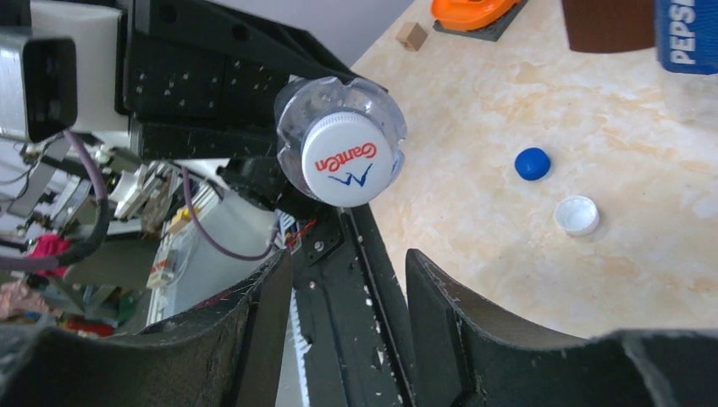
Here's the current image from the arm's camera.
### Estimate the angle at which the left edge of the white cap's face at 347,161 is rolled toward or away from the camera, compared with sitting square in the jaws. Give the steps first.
Normal (right, down, forward): (0.09, 0.34, -0.94)
Line between the fingertips: (1.00, 0.01, 0.01)
Result: 5 degrees toward

